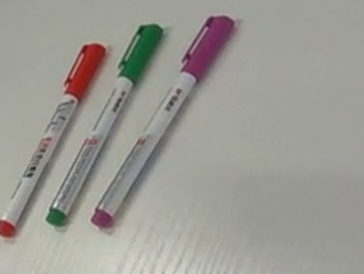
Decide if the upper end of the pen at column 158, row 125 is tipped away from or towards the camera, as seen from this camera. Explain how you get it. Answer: Ends: upper column 226, row 17; lower column 95, row 225
Axis, lower to upper (right, down, forward): [0.48, -0.80, 0.36]
Result: Away
